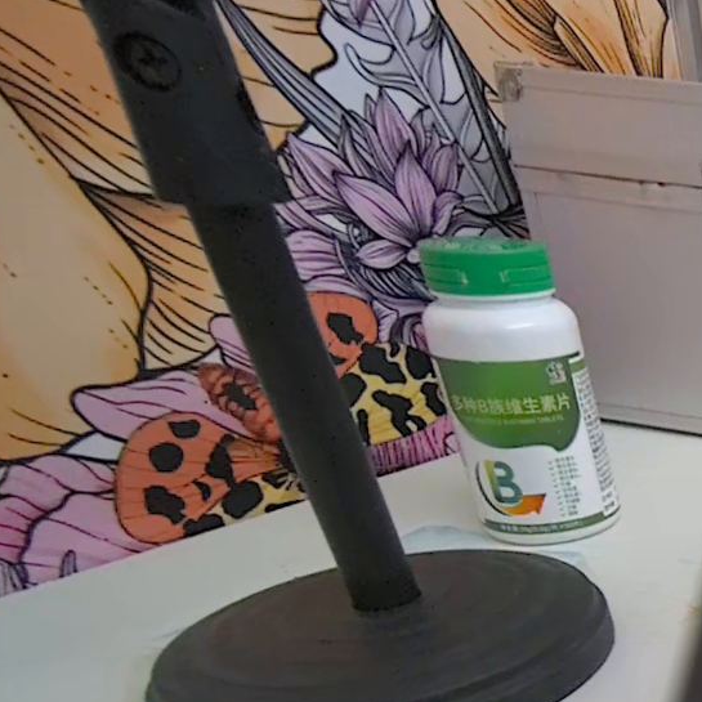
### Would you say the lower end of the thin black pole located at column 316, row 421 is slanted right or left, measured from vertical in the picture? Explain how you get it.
Ends: lower column 391, row 608; upper column 228, row 205
Result: Right.

